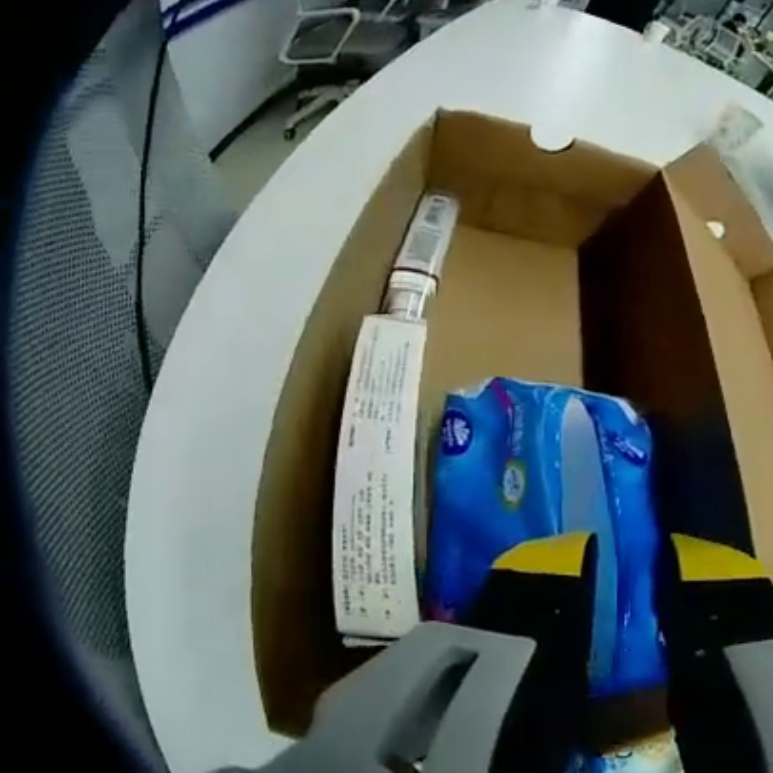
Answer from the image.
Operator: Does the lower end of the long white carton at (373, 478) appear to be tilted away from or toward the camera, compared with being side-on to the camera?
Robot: toward the camera
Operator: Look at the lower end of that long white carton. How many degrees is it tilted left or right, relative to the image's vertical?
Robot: left by 4°
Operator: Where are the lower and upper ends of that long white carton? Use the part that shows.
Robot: (376, 639) and (398, 317)
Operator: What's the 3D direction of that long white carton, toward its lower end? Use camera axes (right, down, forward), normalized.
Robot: x=-0.16, y=0.88, z=-0.44
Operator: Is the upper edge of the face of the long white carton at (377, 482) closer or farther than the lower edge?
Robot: farther
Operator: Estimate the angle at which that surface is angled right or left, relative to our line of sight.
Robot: left by 5°
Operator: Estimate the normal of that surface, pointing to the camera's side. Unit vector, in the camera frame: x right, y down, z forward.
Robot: x=-0.04, y=-0.45, z=-0.89
